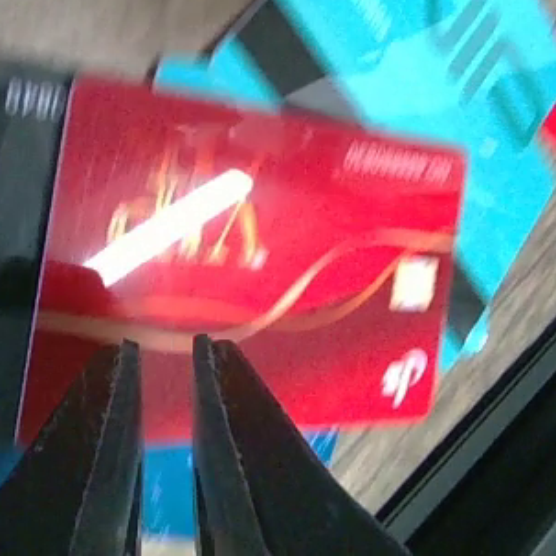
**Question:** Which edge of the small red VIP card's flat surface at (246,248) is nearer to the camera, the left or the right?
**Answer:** left

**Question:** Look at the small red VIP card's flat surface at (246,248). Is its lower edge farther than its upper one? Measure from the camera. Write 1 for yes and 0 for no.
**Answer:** 1

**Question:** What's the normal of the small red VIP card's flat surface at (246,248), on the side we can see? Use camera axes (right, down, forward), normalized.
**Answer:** (0.62, 0.22, -0.76)

